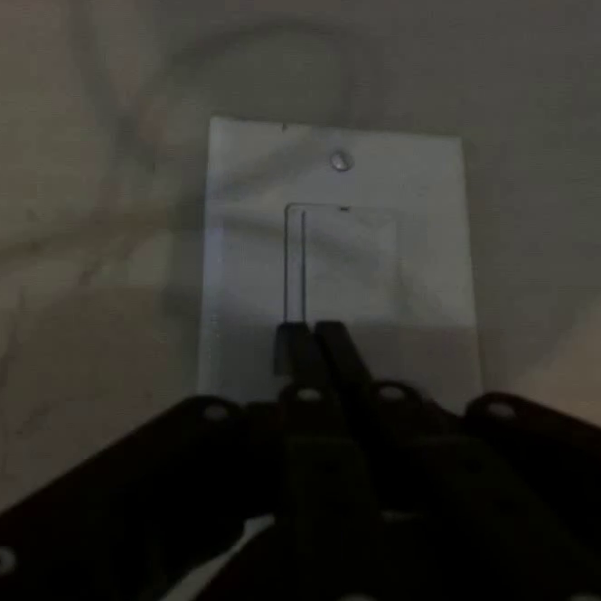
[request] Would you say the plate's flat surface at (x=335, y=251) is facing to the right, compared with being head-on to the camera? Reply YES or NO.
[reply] YES
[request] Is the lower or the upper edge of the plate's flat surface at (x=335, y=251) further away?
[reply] The upper edge.
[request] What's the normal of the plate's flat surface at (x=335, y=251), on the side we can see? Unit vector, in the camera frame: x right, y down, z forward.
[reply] (0.24, -0.28, -0.93)
